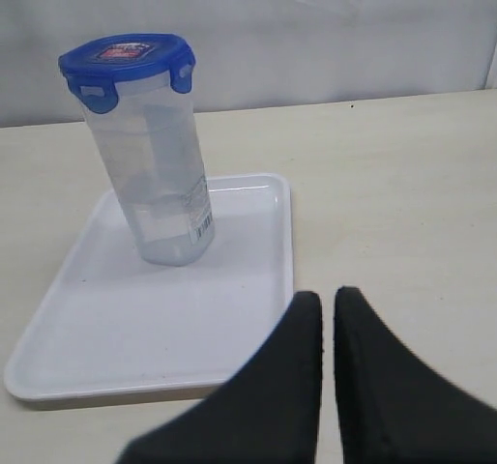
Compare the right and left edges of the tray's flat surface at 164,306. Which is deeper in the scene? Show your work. Normal (right, down, forward): [-0.11, -0.79, -0.60]
Result: left
